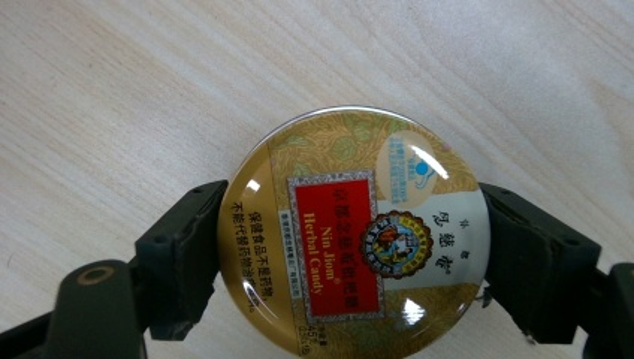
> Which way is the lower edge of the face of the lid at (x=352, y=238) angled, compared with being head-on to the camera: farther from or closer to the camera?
farther from the camera
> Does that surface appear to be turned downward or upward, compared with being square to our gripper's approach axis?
upward
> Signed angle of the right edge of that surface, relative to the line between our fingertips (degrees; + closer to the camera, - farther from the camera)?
2
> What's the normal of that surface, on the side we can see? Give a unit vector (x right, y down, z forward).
x=-0.03, y=0.16, z=-0.99
